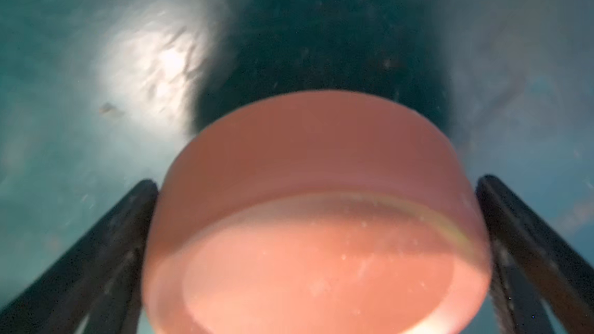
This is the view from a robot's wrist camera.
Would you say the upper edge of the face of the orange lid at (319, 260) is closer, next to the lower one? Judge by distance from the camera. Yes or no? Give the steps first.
Normal (right, down, forward): x=0.01, y=0.73, z=-0.69
Result: Yes
